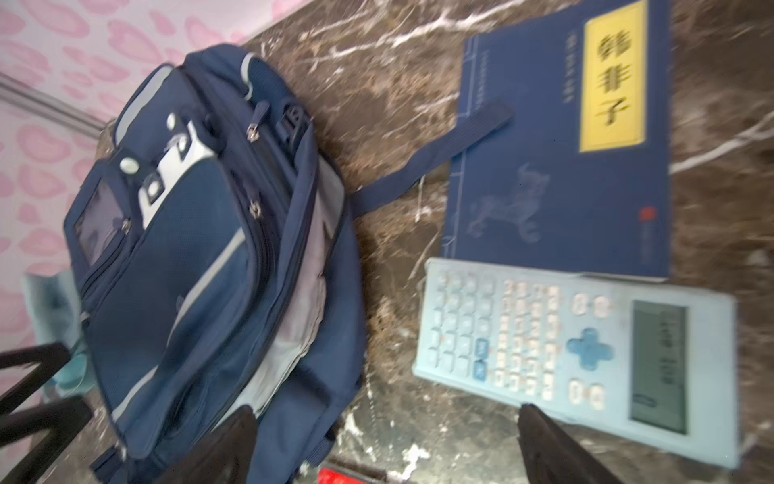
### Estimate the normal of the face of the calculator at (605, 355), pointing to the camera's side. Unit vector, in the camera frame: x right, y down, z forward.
(-0.39, -0.20, -0.90)

